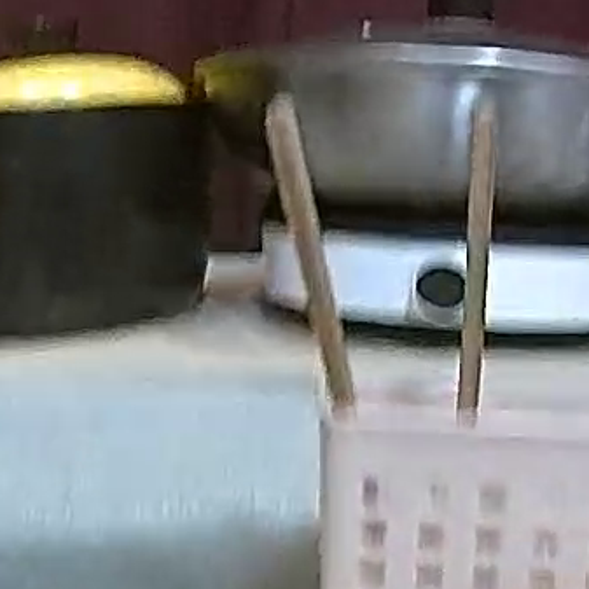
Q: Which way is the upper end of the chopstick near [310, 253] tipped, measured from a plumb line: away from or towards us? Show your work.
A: Ends: upper [273, 94]; lower [346, 412]
Axis, lower to upper (right, down, forward): (-0.21, -0.89, -0.40)
Up: (0.01, -0.99, -0.12)
Result: Towards.
